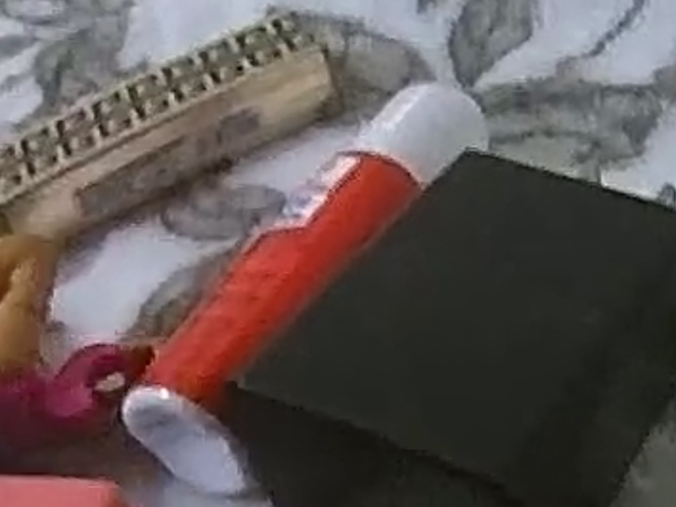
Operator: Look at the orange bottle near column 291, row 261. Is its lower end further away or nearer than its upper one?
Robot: nearer
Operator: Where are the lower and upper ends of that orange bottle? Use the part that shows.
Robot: column 130, row 440 and column 463, row 92
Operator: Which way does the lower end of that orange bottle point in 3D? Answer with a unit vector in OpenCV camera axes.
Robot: (-0.56, 0.60, -0.57)
